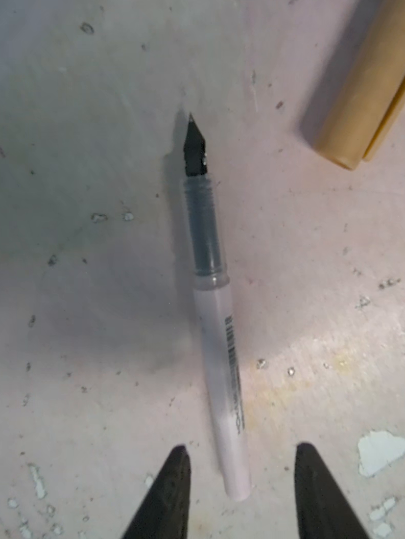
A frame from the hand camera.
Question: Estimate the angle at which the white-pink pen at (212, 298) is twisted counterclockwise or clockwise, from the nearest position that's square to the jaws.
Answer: Counterclockwise by 6 degrees.

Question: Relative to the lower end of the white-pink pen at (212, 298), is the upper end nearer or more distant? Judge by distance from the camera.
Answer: Nearer.

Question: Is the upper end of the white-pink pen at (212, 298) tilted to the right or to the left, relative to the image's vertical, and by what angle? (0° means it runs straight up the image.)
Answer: To the left by 7 degrees.

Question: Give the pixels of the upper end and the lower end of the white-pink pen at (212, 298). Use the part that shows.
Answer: (189, 115) and (238, 501)

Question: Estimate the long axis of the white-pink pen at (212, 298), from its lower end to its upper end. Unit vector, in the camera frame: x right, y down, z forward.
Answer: [-0.14, -0.95, -0.28]

